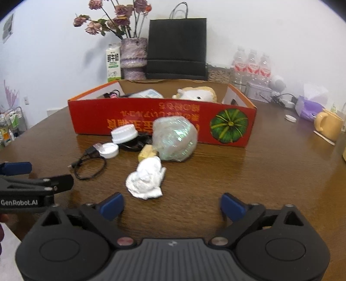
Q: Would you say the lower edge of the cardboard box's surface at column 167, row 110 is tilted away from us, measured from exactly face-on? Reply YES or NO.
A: YES
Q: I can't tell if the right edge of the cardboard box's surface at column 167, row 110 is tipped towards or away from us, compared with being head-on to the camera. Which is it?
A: Towards us
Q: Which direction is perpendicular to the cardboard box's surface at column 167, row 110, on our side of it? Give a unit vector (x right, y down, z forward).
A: [-0.14, 0.53, -0.84]
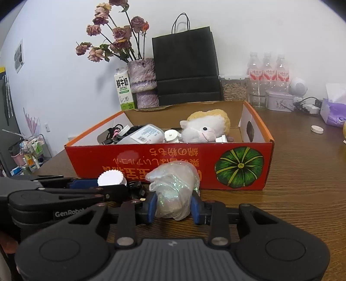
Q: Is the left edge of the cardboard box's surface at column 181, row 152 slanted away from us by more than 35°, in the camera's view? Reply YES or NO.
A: NO
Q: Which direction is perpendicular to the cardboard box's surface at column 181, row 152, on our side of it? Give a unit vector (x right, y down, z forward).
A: [-0.25, 0.46, -0.85]
